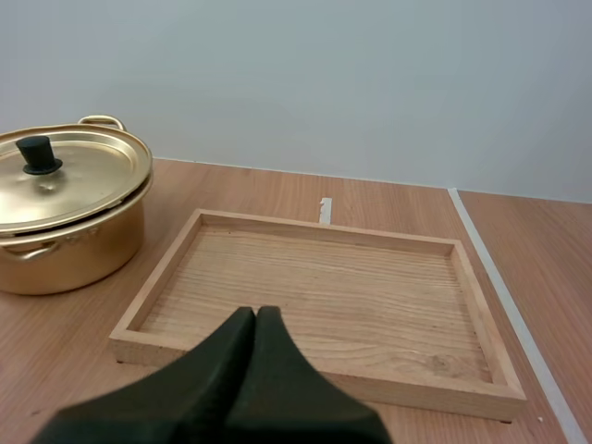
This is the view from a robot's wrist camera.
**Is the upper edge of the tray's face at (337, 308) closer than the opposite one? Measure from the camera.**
no

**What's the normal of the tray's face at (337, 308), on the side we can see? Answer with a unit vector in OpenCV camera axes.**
x=0.05, y=-0.82, z=-0.57

